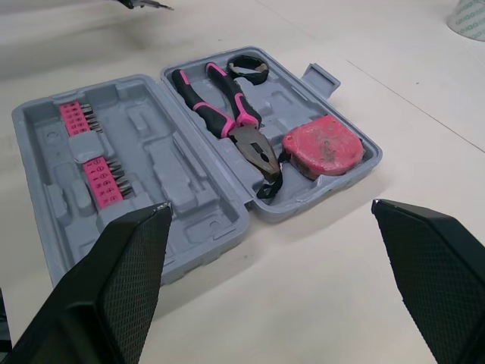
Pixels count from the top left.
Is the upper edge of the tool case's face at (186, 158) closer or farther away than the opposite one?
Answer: Farther away
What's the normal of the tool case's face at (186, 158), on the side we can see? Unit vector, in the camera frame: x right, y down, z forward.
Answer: (0.00, -0.62, -0.79)
